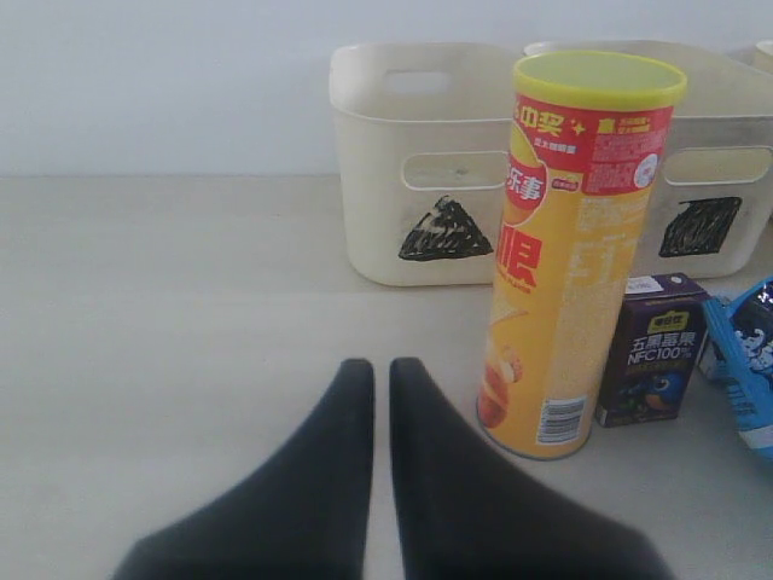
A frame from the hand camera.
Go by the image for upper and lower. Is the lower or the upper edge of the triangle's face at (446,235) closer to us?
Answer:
Upper.
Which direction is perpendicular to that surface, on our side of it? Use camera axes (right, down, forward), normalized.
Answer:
(0.05, 0.64, -0.77)
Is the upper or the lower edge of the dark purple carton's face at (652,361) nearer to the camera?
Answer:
Upper.
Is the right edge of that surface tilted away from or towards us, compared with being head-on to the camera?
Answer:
Away.
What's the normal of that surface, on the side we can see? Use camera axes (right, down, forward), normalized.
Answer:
(0.18, 0.59, -0.79)
